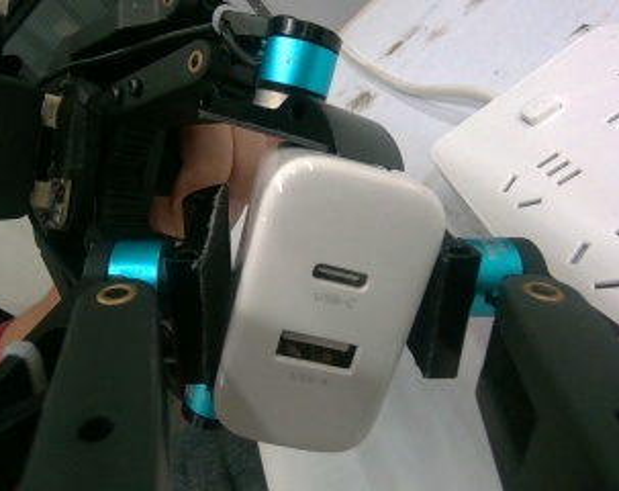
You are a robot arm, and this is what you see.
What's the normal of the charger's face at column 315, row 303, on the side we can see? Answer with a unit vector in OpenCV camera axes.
x=0.09, y=0.24, z=-0.97
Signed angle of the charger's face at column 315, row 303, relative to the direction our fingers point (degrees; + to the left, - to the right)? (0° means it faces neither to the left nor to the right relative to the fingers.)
0
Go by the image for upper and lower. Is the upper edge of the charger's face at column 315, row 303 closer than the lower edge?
Yes.
